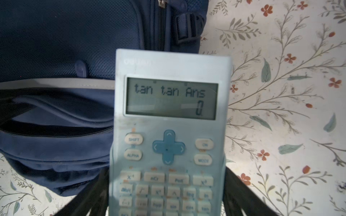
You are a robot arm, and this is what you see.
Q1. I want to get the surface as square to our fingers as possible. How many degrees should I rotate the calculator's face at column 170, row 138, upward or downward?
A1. turn it down by 25°

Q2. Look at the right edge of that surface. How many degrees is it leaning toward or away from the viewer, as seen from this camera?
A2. away by 2°

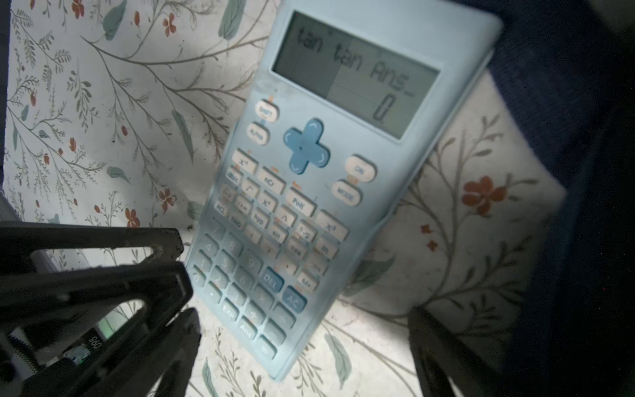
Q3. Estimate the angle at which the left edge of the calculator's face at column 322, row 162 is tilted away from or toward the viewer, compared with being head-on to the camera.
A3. away by 20°

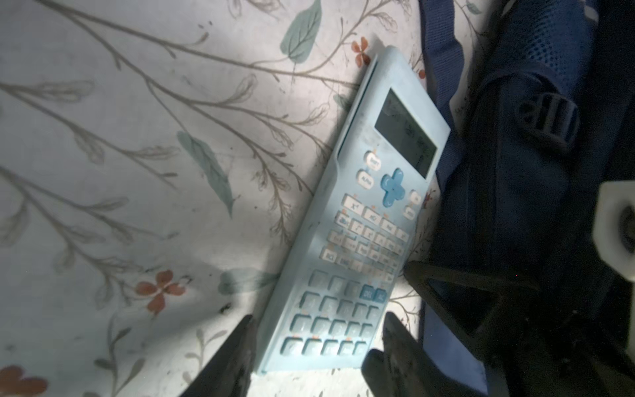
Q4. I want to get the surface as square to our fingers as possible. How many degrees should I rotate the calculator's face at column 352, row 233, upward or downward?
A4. turn it down by 16°

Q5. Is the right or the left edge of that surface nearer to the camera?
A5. left

